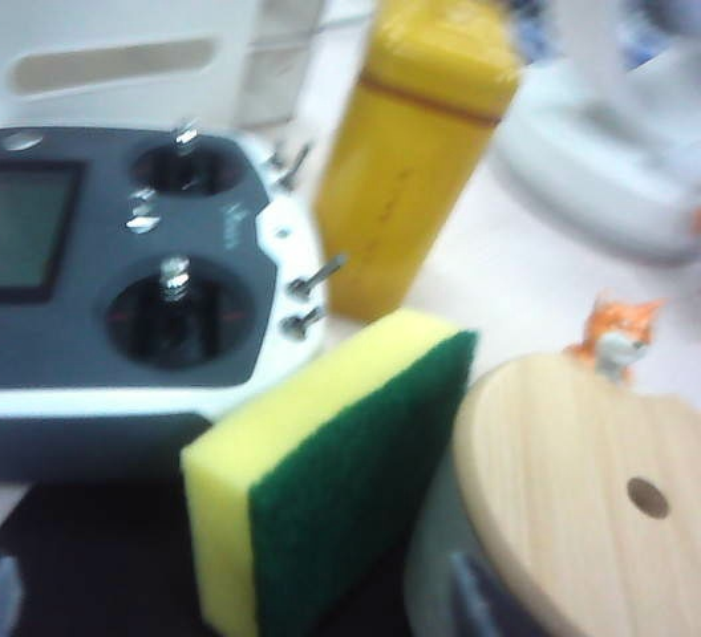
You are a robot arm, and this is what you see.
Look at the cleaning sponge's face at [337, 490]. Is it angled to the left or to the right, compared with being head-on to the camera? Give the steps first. Normal (right, down, forward): [0.75, 0.34, -0.57]
Result: to the right
